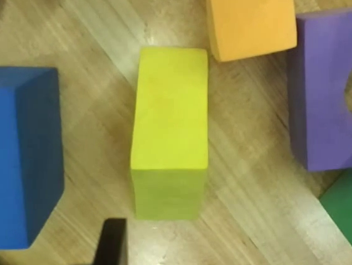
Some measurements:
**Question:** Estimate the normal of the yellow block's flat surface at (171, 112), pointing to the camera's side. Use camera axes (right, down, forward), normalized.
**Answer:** [0.02, -0.50, -0.87]

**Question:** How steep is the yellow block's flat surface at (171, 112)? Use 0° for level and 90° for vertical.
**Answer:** 44°

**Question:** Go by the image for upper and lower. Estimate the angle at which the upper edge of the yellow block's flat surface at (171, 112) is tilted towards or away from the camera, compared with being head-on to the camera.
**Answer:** 32° away

